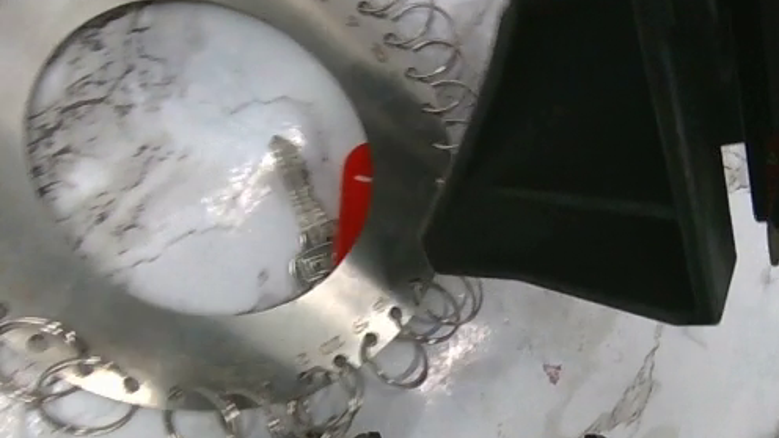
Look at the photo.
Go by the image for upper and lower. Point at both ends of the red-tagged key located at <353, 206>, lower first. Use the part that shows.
<342, 265> and <364, 144>
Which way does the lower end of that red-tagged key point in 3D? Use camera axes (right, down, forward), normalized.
[-0.19, 0.95, -0.23]
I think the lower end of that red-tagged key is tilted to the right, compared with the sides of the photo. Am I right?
no
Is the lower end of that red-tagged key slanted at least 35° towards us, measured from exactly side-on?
no
